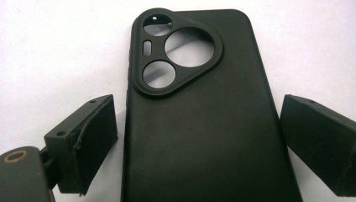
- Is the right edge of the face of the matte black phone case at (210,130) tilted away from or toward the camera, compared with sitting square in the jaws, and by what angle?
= 0 degrees
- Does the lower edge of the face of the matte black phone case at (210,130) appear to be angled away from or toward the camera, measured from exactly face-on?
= toward
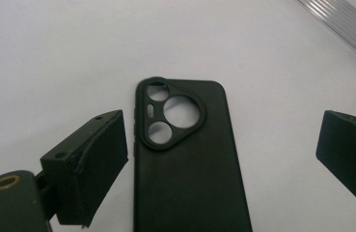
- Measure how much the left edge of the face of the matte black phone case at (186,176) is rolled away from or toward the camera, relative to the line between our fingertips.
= toward by 13 degrees
